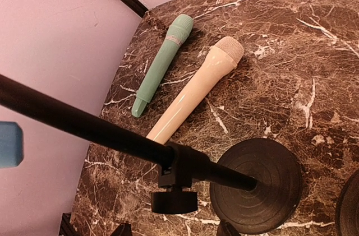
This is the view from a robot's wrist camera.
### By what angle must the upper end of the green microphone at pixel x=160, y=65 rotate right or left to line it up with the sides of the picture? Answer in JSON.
{"turn": "left", "degrees": 28}

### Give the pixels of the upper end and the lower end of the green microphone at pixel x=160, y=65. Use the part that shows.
x=188, y=15 and x=134, y=116

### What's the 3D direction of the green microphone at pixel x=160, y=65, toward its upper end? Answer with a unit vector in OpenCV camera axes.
[0.45, -0.89, -0.02]

